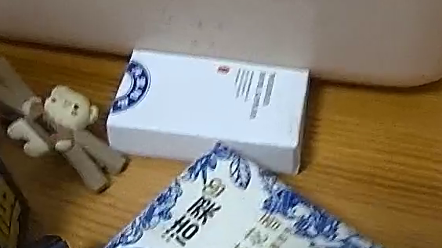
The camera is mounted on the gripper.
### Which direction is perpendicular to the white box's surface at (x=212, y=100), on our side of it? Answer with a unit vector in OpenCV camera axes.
x=-0.06, y=-0.60, z=-0.80

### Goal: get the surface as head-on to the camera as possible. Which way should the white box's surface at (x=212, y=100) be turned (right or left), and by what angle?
turn it 5° right

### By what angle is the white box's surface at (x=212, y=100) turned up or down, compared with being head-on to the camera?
39° up

